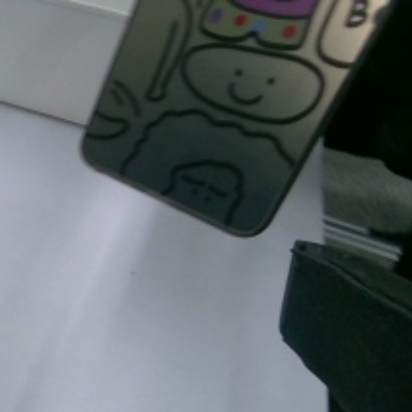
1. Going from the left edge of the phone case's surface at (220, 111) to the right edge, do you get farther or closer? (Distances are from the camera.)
Closer.
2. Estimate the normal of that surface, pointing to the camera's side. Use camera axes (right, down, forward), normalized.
[-0.16, 0.08, -0.98]
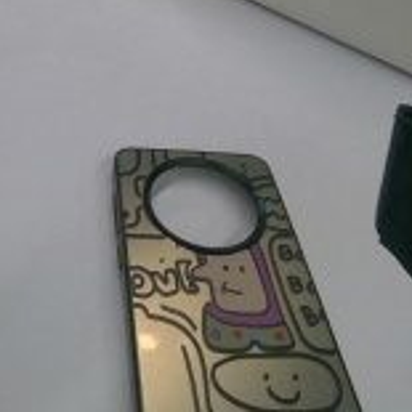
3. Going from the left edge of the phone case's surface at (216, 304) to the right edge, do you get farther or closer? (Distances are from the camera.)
Farther.
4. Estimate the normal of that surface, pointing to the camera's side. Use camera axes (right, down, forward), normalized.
[0.24, -0.64, -0.73]
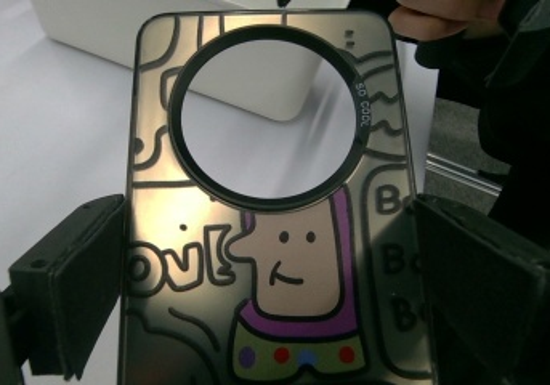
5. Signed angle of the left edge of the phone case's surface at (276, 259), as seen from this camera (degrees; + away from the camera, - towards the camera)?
-6
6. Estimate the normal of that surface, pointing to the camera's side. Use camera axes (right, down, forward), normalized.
[0.10, -0.23, -0.97]
